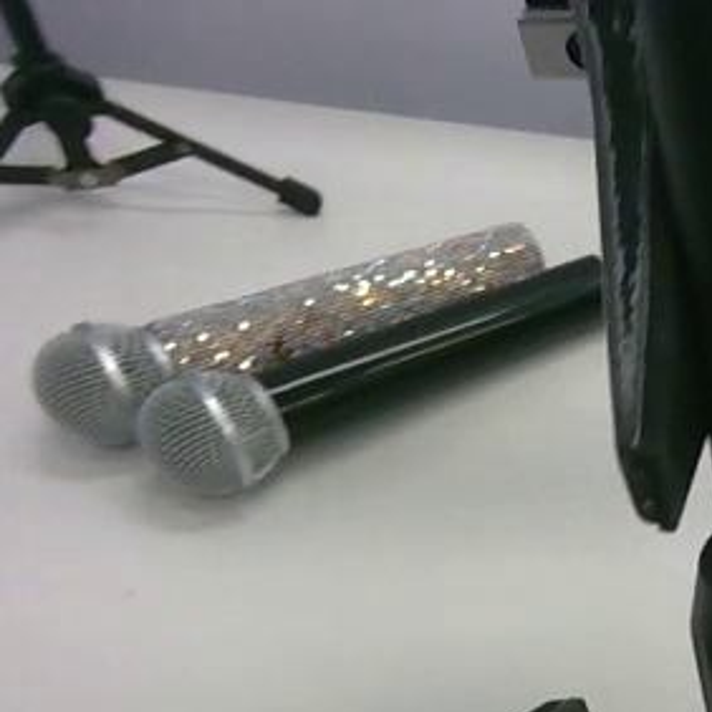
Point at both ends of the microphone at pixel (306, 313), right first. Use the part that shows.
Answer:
(537, 246) and (33, 392)
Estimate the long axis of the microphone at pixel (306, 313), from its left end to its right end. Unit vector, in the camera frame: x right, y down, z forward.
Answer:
(0.88, -0.35, 0.32)
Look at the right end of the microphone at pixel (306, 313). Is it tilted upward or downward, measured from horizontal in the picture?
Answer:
upward
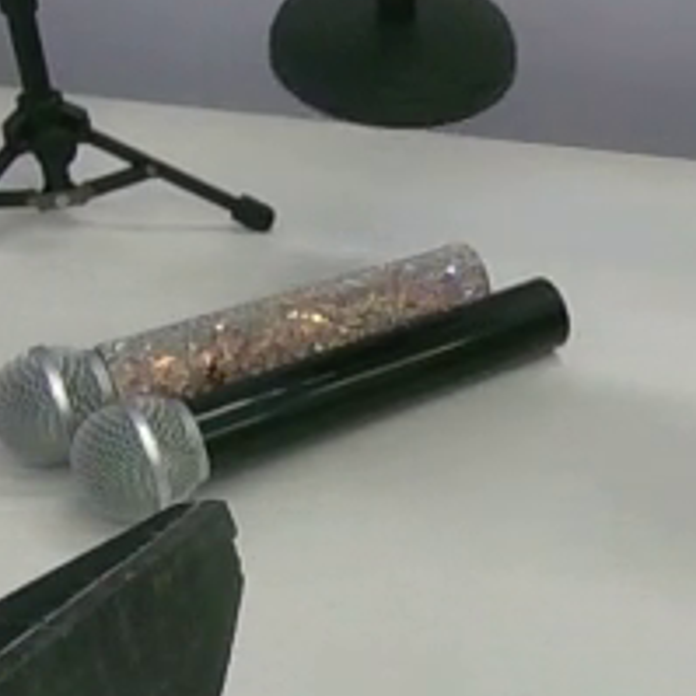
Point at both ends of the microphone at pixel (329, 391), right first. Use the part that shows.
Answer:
(565, 307) and (77, 481)
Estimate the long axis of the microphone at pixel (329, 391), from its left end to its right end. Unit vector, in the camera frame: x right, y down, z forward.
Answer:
(0.86, -0.30, 0.41)
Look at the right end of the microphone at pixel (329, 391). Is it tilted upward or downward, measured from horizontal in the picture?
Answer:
upward
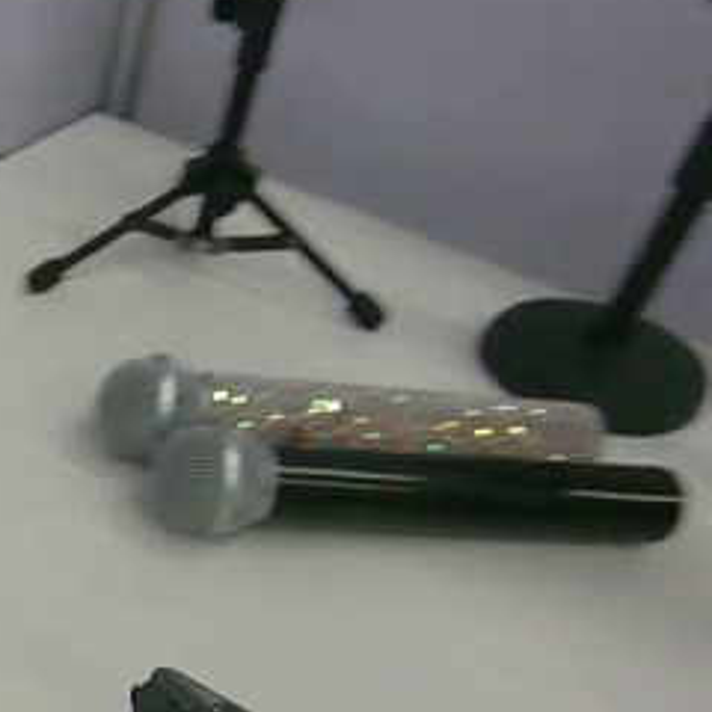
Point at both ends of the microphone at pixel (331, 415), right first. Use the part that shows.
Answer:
(604, 441) and (97, 392)
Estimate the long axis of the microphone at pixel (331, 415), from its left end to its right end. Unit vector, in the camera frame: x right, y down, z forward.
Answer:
(0.91, 0.13, 0.40)
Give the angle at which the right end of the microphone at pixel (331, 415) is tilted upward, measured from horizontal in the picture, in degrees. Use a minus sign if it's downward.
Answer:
-6
